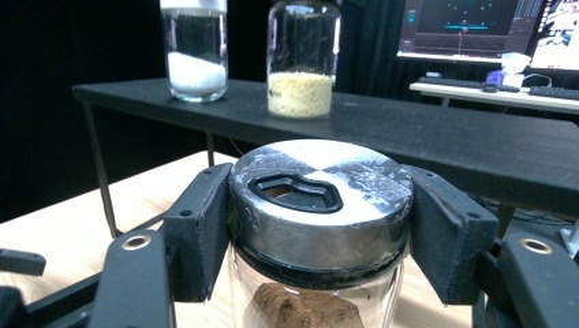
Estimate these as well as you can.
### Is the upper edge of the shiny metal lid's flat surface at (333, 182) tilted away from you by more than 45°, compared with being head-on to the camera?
Yes.

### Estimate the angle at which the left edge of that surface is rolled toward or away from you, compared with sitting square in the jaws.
1° toward me.

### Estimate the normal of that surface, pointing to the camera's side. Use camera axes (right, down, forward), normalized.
(0.03, -0.90, -0.44)

